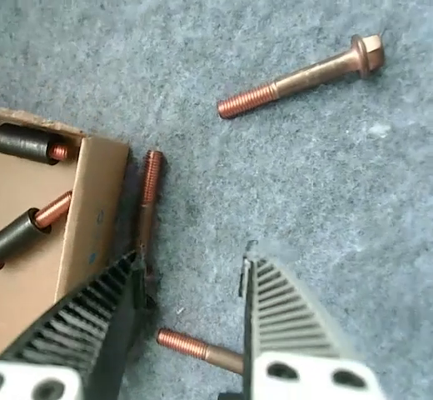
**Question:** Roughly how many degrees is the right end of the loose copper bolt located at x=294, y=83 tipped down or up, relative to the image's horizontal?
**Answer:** up by 21°

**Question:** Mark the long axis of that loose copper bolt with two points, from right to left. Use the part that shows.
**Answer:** x=384, y=49 and x=218, y=112

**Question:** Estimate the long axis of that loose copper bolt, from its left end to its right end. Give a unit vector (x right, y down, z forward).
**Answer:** (0.93, -0.27, -0.26)

